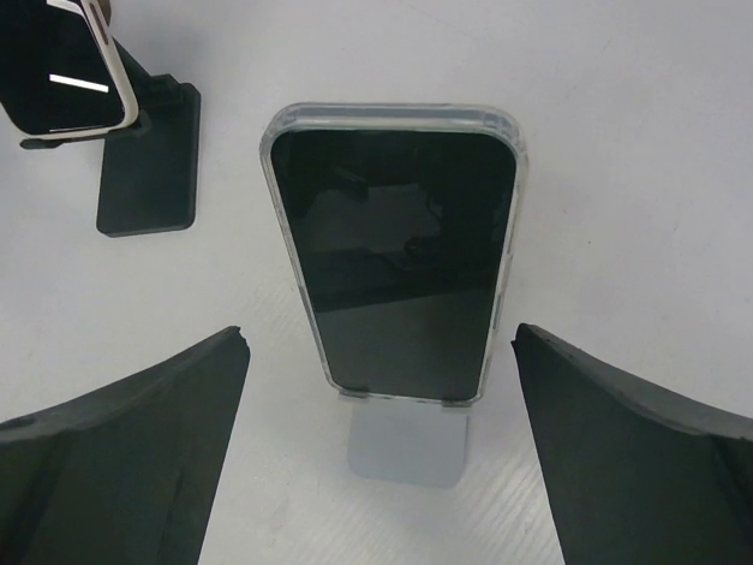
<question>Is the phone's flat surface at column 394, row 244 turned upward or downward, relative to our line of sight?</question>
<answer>downward</answer>
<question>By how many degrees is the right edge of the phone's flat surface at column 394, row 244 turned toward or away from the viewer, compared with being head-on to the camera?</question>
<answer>8° toward the viewer</answer>
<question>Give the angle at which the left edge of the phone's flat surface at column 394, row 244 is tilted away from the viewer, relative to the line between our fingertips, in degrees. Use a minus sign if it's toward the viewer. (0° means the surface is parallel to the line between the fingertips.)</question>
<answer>7</answer>
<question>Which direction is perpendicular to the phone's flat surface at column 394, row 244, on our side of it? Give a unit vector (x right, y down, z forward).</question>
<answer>[-0.13, 0.74, -0.66]</answer>
